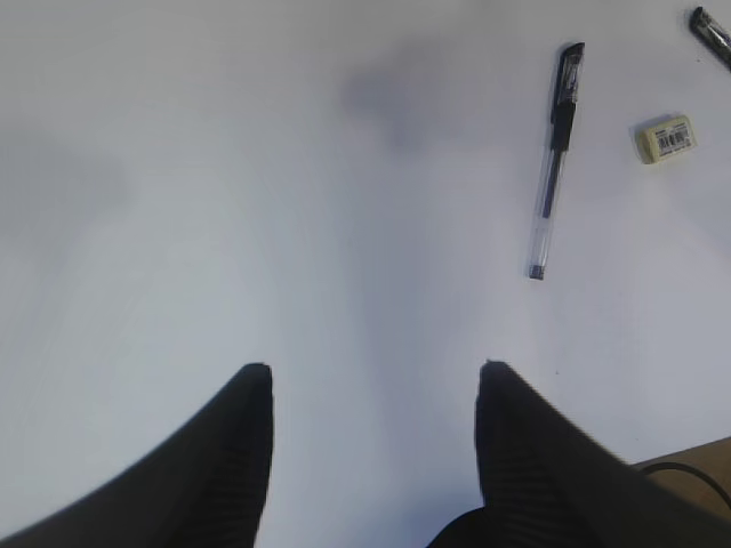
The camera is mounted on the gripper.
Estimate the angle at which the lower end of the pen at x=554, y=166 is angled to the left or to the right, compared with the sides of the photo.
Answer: Left by 9 deg
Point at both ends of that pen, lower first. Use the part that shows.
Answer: x=536, y=279 and x=575, y=42
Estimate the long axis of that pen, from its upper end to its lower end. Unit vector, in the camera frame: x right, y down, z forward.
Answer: (-0.13, 0.98, 0.12)
